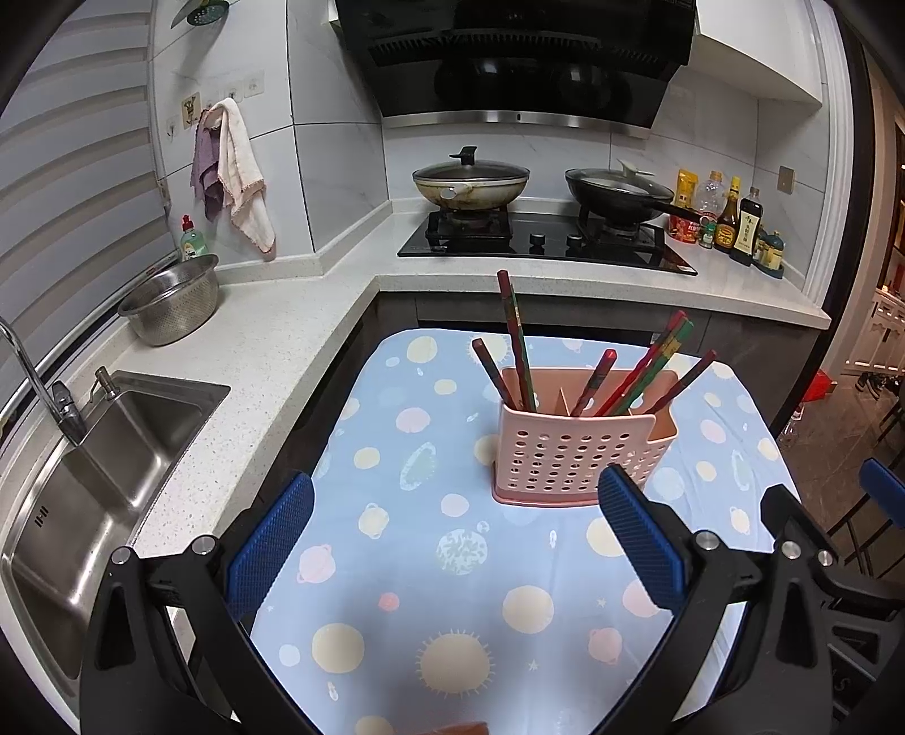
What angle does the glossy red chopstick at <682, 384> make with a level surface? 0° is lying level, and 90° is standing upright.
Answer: 63°
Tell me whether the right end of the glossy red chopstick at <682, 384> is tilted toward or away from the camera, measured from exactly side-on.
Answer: toward
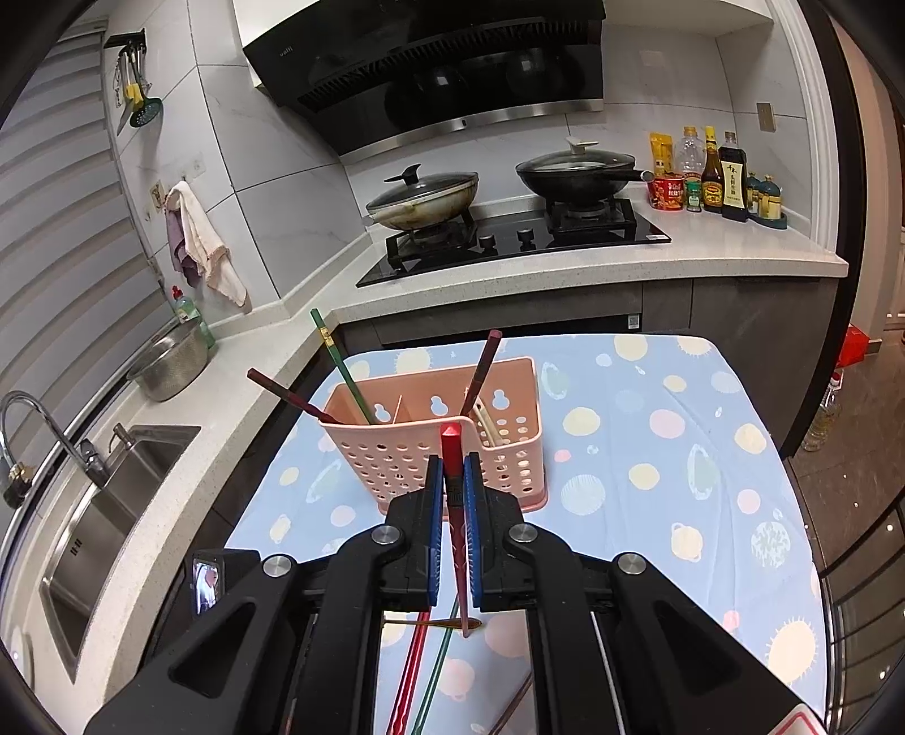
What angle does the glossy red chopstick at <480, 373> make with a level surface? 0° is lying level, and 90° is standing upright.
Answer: 62°
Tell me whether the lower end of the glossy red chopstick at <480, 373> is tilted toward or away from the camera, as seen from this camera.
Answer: away
